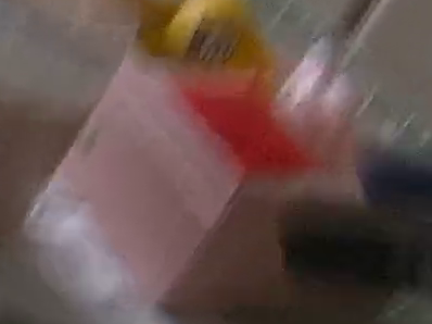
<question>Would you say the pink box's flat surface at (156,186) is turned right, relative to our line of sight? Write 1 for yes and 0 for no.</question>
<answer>0</answer>
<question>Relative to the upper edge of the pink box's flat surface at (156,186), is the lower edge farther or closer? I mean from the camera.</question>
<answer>Closer</answer>
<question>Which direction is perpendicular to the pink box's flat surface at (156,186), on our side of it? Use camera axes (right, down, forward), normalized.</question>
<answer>x=-0.60, y=-0.14, z=-0.79</answer>
